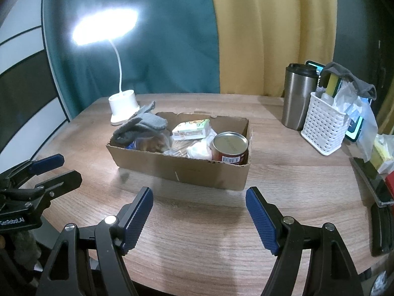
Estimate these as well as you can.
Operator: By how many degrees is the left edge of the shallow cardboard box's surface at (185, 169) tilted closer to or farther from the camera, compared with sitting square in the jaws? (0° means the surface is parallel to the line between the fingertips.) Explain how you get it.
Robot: Normal (right, down, forward): [-0.25, 0.72, -0.65]
Line between the fingertips: [1.00, 0.00, -0.02]
Result: 14° farther
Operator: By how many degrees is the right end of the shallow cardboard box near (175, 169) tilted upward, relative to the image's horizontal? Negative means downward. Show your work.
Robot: Ends: right (247, 181); left (104, 153)
Result: -11
